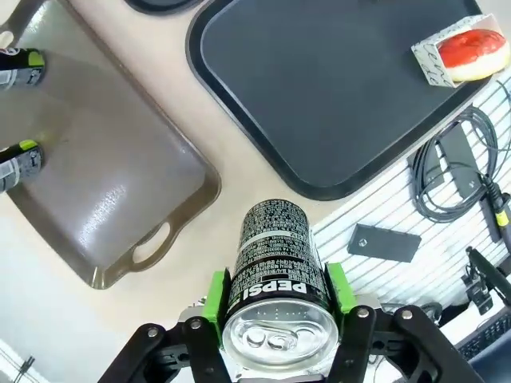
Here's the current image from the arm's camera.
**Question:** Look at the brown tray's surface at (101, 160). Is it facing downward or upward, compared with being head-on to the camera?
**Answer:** down

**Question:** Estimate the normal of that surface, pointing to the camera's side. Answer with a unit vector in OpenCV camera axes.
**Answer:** [-0.03, 0.37, -0.93]

